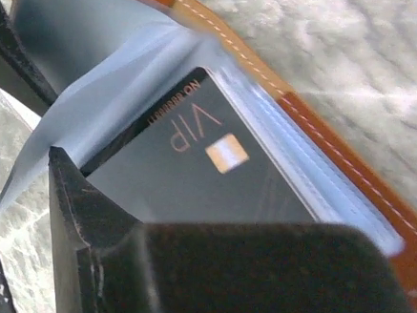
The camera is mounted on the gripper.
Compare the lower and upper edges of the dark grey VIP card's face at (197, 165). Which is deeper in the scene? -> Lower
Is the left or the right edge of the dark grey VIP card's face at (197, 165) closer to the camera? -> Right
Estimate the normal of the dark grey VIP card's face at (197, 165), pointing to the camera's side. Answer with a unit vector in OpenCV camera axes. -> x=-0.47, y=0.29, z=-0.83
